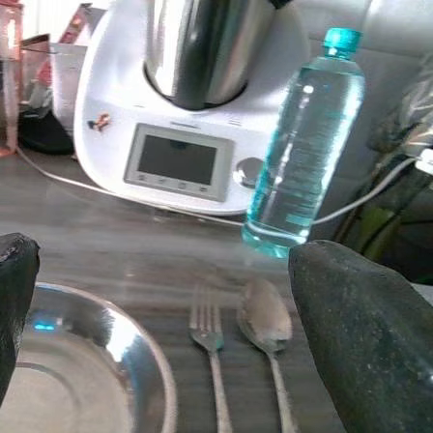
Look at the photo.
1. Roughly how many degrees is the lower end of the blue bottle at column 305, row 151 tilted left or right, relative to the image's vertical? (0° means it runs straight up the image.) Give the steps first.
Ends: lower column 269, row 254; upper column 347, row 29
Result: Left by 19 degrees.
